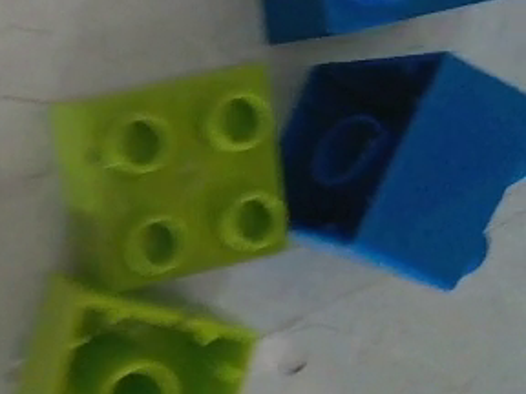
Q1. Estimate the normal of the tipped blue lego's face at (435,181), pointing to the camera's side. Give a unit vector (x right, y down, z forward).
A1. [0.52, 0.13, -0.84]

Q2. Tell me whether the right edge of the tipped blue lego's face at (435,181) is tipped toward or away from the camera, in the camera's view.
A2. Away.

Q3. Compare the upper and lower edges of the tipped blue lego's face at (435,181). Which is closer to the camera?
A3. Upper.

